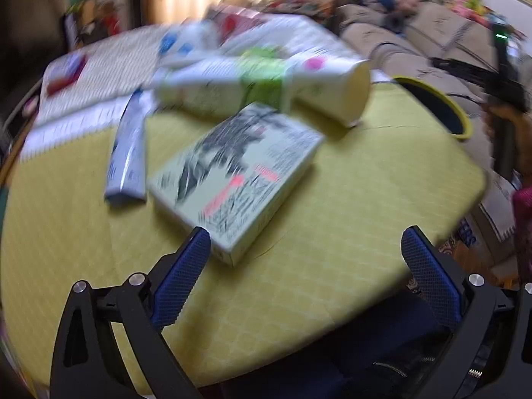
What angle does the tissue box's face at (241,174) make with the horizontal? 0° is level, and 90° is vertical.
3°

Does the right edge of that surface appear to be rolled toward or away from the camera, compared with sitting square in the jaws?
Away from the camera

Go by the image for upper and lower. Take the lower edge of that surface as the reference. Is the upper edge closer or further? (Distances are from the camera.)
Further

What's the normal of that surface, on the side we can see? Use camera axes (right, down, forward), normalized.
x=0.05, y=-0.50, z=-0.86

